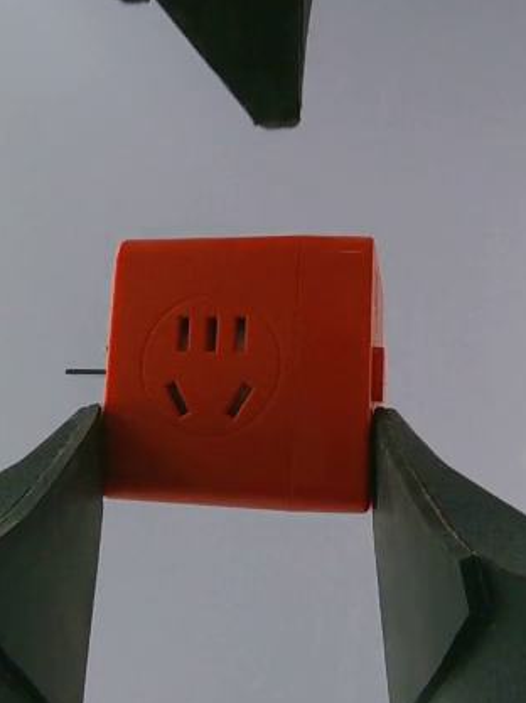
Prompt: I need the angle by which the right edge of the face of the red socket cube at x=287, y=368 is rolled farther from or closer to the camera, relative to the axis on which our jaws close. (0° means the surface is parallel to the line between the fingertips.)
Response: 10 degrees closer.

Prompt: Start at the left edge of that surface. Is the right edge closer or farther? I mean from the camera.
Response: Closer.

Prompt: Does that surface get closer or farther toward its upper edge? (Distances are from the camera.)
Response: Farther.

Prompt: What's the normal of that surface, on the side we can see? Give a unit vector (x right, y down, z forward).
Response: (-0.20, -0.16, -0.97)

